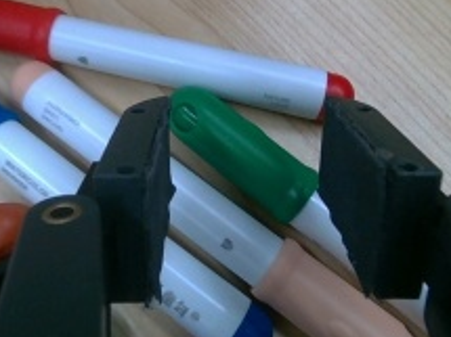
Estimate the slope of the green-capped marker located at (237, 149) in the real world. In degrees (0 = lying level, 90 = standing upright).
2°
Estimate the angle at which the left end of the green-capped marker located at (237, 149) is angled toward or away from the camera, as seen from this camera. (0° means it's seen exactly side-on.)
7° away from the camera
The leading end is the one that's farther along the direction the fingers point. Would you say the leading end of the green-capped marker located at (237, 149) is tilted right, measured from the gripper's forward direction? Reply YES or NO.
NO
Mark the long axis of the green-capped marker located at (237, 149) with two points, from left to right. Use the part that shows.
(174, 93) and (301, 207)
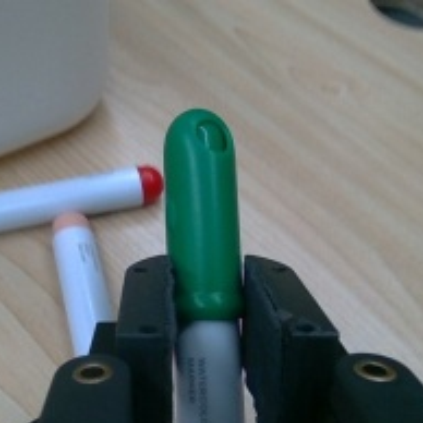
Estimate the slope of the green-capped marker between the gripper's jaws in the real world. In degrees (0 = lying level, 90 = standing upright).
21°
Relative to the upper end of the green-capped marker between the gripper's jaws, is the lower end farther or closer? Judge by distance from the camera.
closer
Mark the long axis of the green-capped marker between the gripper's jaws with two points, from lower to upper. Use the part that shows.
(204, 320) and (200, 109)
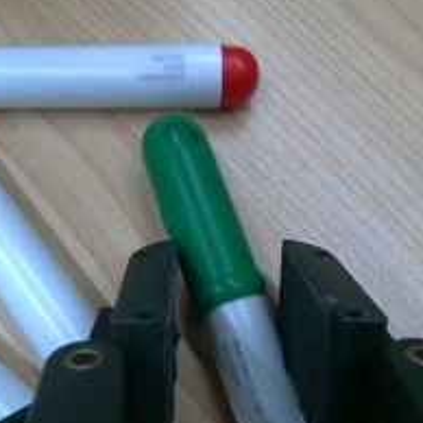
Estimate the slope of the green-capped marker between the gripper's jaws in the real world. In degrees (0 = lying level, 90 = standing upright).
1°
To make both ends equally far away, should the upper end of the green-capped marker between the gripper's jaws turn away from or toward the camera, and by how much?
turn it 19° toward the camera
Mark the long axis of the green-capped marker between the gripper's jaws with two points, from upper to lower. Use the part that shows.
(160, 117) and (234, 304)
